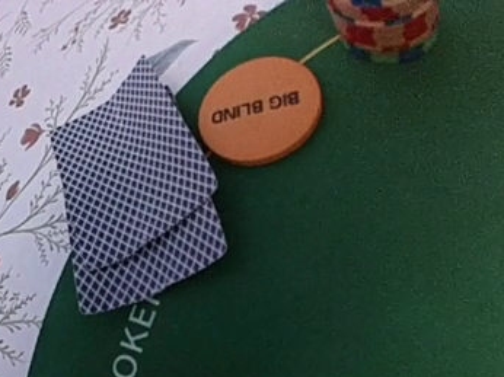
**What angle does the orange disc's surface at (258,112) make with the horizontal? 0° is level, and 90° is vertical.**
1°

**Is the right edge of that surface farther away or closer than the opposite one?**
closer

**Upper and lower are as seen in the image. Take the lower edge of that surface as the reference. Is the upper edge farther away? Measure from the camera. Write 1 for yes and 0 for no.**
1

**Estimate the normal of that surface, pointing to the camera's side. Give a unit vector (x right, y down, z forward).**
x=-0.35, y=-0.44, z=-0.83

